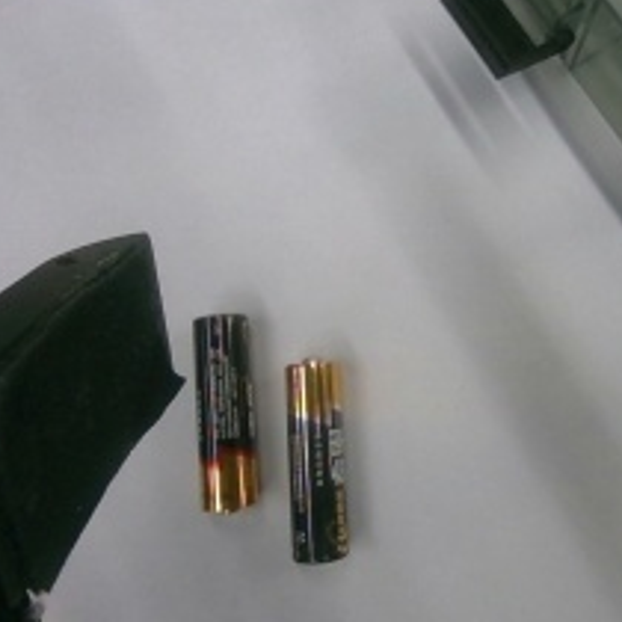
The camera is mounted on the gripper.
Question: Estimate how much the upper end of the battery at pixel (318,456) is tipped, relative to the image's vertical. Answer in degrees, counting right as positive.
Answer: -2

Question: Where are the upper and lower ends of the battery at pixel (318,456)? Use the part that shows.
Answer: (315,359) and (322,562)

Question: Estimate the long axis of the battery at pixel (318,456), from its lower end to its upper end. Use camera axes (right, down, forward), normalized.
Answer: [-0.04, -0.99, 0.12]

